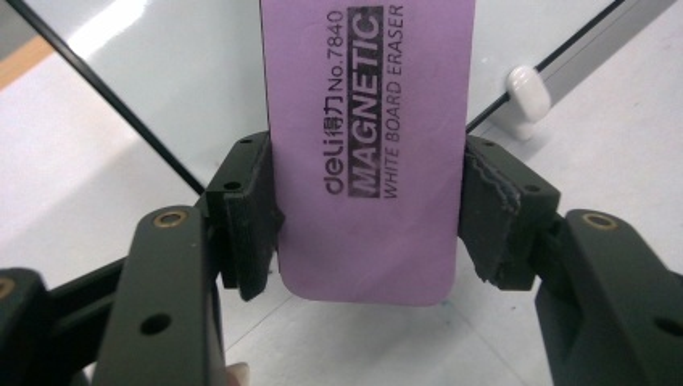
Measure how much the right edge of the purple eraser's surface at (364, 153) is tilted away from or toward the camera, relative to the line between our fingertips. 6 degrees toward
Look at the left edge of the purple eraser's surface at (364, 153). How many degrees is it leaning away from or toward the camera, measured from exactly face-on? 2 degrees away
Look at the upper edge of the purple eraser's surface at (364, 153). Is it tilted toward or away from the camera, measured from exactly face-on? Toward
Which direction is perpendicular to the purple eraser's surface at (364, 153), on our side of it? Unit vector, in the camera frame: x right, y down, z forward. x=-0.10, y=0.26, z=-0.96
